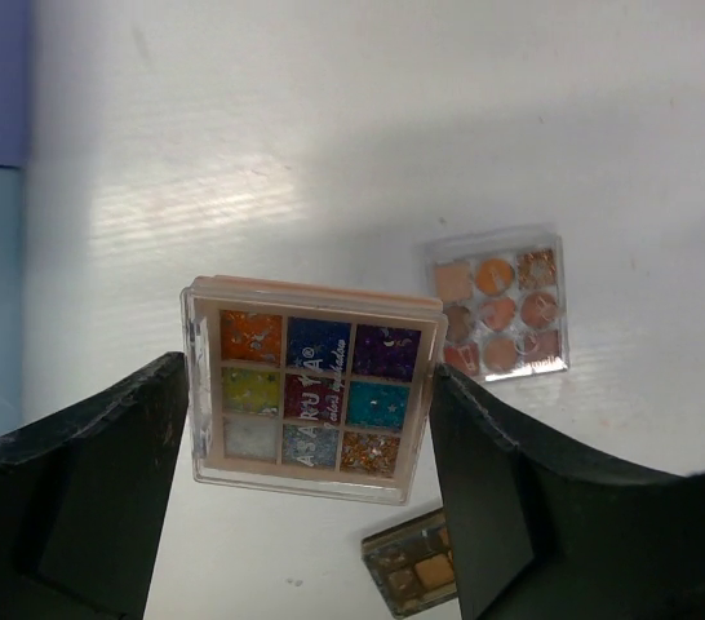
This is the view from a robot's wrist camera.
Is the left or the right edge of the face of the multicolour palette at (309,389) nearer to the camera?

Right

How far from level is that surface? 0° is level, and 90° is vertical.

16 degrees

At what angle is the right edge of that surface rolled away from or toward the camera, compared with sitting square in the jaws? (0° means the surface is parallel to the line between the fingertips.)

6 degrees toward

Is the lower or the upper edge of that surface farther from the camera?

Lower

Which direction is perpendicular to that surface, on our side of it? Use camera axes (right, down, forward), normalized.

[-0.07, 0.46, -0.88]

